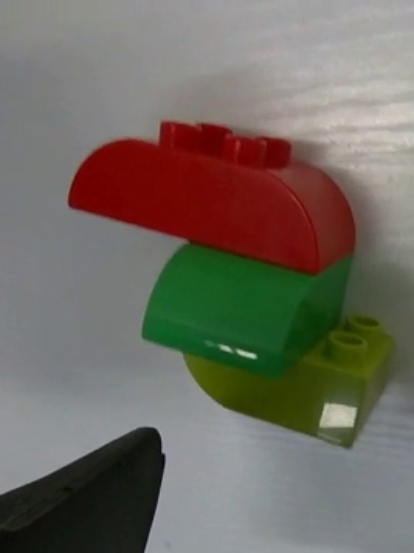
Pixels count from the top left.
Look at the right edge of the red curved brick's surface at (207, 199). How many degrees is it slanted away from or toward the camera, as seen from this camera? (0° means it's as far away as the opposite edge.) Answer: Toward by 27 deg
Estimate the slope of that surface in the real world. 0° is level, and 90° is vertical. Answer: 7 deg
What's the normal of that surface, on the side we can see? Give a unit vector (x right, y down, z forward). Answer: (-0.46, 0.08, -0.88)
